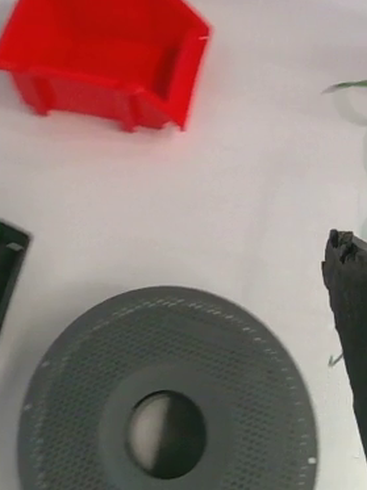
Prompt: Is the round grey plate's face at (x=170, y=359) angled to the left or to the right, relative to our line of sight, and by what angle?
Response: 2° to the left.

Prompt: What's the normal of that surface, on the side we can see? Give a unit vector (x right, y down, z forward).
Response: (-0.01, -0.31, -0.95)

